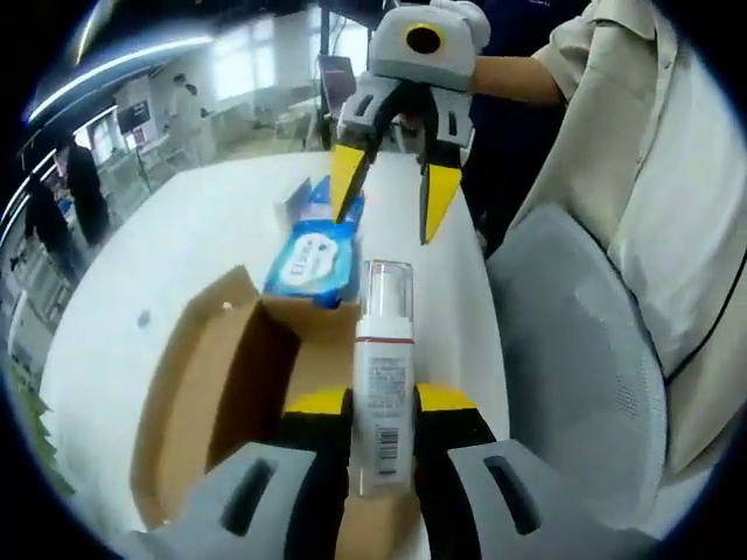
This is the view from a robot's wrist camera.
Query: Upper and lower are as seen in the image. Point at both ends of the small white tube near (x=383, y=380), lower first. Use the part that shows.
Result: (x=381, y=497) and (x=384, y=260)
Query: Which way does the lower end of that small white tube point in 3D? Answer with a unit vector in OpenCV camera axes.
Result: [-0.03, 0.90, -0.44]
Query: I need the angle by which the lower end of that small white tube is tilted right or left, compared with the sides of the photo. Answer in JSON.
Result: {"direction": "left", "degrees": 1}
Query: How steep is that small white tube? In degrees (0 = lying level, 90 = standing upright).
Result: 15 degrees
